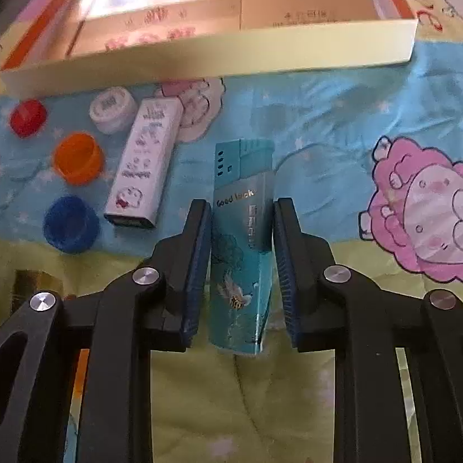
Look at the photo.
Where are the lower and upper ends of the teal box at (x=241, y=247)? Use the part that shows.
(x=239, y=354) and (x=242, y=139)

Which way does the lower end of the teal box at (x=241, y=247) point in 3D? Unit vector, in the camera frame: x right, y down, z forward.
[-0.02, 1.00, -0.07]

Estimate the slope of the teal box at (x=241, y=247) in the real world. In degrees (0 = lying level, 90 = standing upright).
17°

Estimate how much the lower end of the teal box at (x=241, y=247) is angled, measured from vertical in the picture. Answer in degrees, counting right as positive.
-1

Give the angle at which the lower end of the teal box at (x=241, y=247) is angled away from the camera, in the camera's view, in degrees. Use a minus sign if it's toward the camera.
-2

